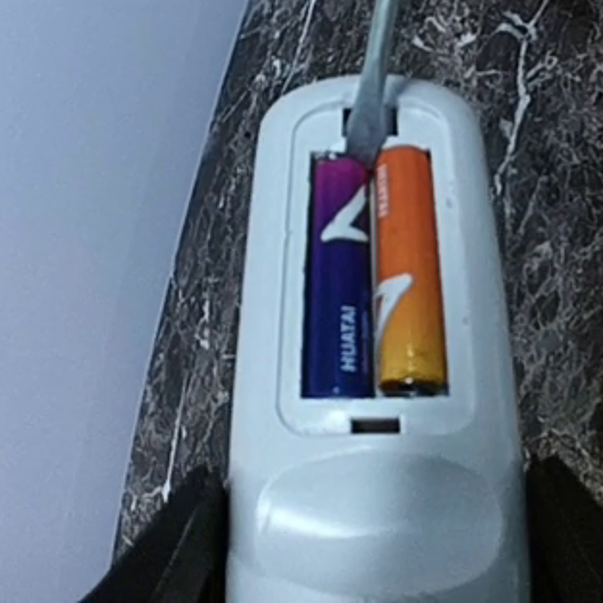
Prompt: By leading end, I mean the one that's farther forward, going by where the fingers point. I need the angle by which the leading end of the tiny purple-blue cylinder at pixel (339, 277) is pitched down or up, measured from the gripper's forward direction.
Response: Up by 30°

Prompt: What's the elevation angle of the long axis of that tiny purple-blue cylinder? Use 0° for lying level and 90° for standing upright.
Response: 5°

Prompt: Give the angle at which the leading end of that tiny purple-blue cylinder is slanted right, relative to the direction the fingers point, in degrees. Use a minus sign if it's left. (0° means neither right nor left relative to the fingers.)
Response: 1

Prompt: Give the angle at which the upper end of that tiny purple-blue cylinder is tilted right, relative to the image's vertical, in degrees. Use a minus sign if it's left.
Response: 2

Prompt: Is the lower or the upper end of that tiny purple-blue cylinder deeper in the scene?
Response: The upper end

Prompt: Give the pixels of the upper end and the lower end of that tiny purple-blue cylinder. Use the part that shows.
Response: (344, 157) and (335, 398)

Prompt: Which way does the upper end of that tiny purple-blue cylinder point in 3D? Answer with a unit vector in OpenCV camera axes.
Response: x=0.06, y=-0.92, z=0.38

